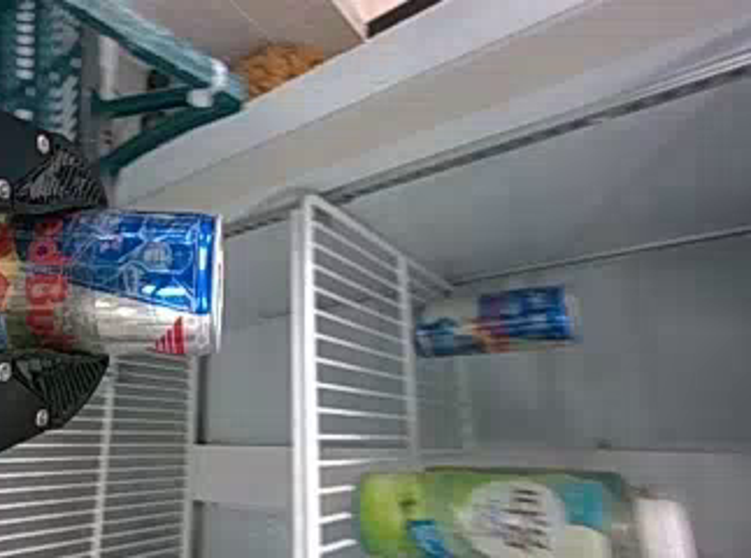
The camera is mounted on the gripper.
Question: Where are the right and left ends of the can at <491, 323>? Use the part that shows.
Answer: <578, 313> and <414, 332>

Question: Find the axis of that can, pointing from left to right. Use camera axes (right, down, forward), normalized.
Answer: (0.89, -0.18, -0.41)

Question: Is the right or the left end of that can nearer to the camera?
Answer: Right

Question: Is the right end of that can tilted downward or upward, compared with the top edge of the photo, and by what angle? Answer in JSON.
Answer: {"direction": "up", "degrees": 7}

